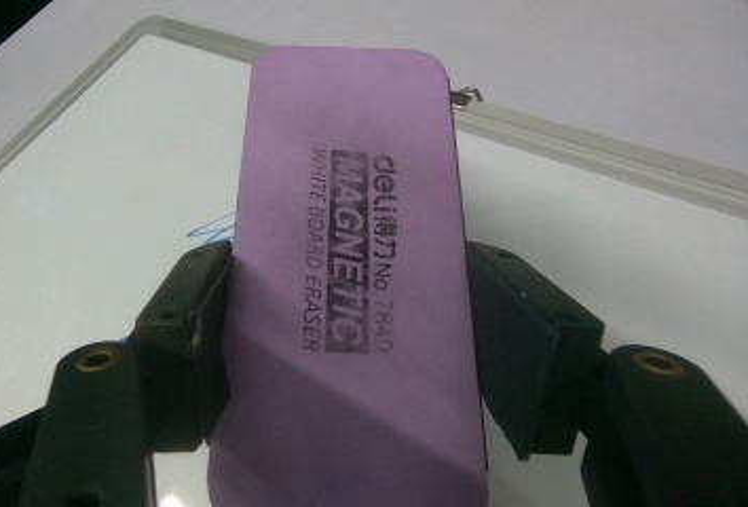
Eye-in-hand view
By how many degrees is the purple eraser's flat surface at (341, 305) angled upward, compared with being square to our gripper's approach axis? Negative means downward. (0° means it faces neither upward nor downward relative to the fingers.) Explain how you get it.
Normal (right, down, forward): (0.10, -0.32, -0.94)
Fingers: (-0.16, -0.31, 0.94)
Result: 37
